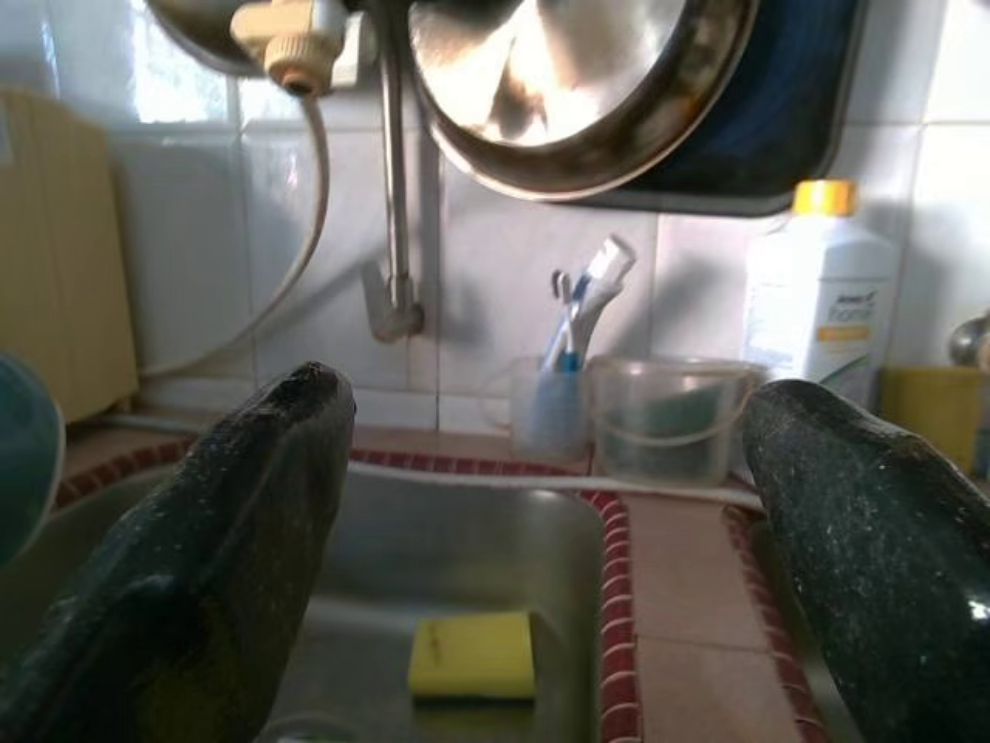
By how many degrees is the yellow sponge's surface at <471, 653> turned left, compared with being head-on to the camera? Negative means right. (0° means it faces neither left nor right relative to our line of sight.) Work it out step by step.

Normal (right, down, forward): x=-0.07, y=-0.90, z=-0.42
Result: 7

